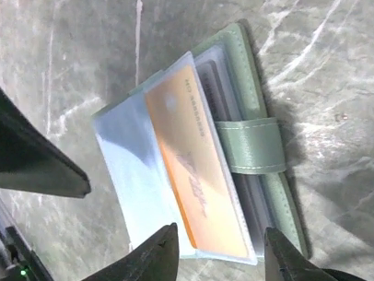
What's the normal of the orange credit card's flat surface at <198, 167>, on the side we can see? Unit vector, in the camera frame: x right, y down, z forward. [-0.82, 0.24, -0.51]
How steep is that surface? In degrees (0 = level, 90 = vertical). 4°
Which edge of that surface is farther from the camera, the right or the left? the left edge
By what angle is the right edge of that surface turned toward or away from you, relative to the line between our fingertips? toward me by 49°
